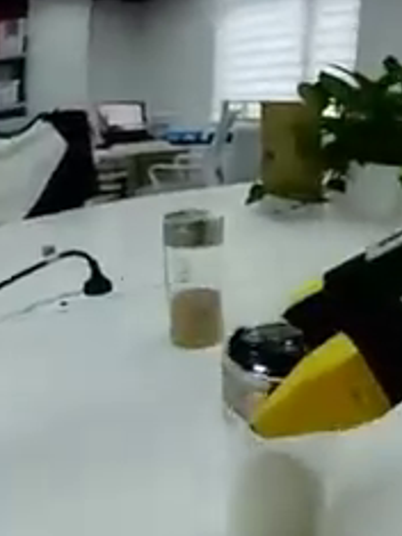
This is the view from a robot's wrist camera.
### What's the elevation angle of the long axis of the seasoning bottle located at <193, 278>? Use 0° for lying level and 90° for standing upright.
88°.

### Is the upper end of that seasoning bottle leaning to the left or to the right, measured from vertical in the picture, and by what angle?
To the left by 4°.

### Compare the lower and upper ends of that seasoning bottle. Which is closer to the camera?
The upper end.

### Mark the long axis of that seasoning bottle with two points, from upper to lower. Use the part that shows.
<189, 208> and <199, 348>

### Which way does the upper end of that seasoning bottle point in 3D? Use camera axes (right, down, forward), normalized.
x=-0.06, y=-0.95, z=-0.32

